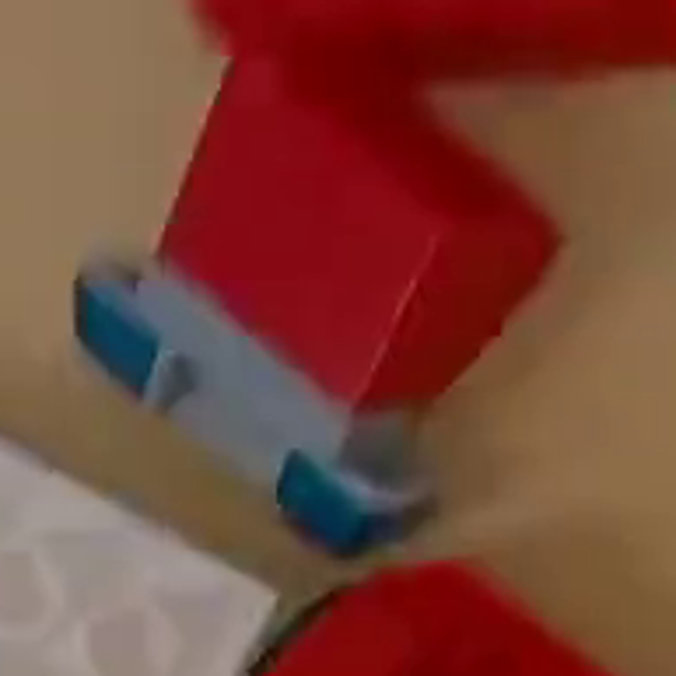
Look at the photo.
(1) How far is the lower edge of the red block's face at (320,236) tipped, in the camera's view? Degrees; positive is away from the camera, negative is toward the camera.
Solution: -5
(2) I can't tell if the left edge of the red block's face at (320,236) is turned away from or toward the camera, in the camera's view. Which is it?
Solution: away from the camera
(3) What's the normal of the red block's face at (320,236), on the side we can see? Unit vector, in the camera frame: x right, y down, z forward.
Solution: x=-0.49, y=-0.02, z=-0.87
